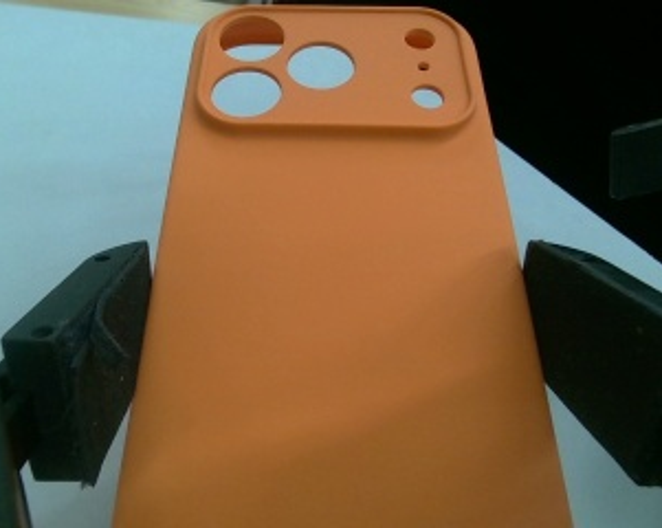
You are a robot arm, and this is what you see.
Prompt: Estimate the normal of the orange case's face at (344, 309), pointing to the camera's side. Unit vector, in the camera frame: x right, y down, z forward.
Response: x=0.08, y=-0.42, z=-0.90

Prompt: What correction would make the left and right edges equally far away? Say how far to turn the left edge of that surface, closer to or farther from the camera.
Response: turn it 6 degrees farther from the camera

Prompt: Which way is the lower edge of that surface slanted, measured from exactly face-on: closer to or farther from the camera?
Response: closer

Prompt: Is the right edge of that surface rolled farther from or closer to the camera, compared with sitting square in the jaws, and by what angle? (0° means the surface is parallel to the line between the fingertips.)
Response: 1 degree closer

